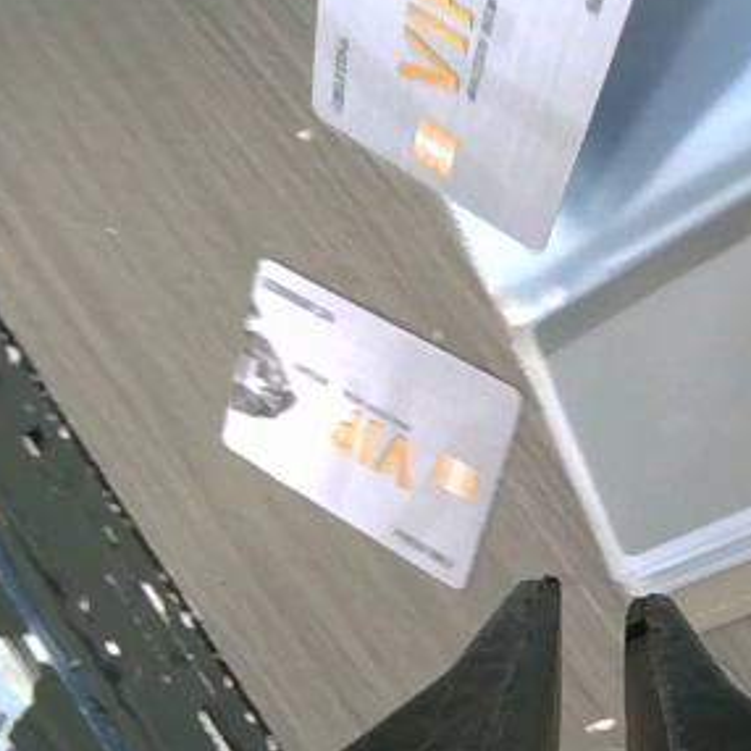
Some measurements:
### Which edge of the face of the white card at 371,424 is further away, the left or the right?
left

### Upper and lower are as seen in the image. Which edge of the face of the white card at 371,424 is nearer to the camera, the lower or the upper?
upper

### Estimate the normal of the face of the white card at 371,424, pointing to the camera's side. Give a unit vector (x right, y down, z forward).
(-0.65, 0.11, -0.75)

